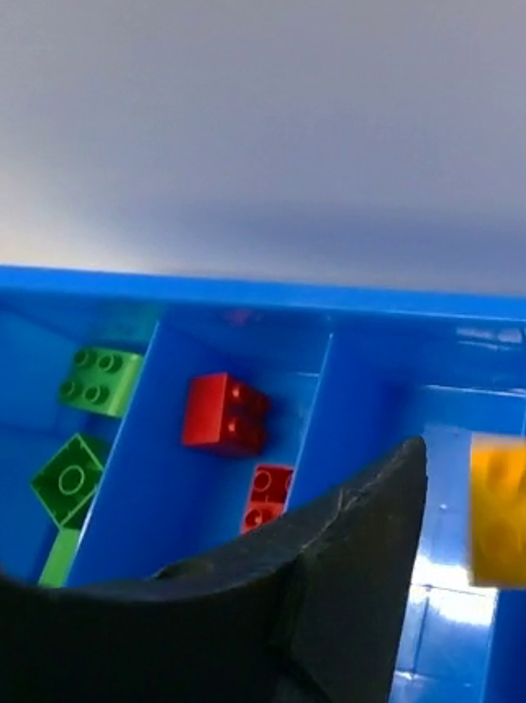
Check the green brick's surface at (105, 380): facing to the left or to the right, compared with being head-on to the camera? to the left
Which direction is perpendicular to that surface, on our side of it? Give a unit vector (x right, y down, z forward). (-0.52, -0.33, -0.79)
